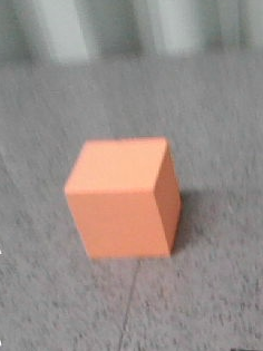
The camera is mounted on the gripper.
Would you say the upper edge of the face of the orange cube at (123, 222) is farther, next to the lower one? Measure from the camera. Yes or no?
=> no
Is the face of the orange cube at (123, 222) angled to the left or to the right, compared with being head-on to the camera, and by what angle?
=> 14 degrees left
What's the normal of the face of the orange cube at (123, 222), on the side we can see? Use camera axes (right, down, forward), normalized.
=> x=-0.17, y=0.60, z=-0.78
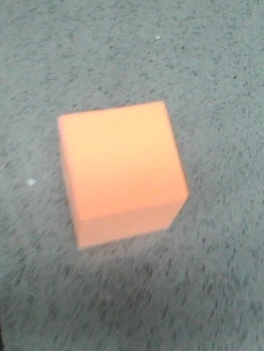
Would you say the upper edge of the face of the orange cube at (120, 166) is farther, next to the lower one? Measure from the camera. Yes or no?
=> yes
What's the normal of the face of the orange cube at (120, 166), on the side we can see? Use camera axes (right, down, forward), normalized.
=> x=0.13, y=-0.36, z=-0.92
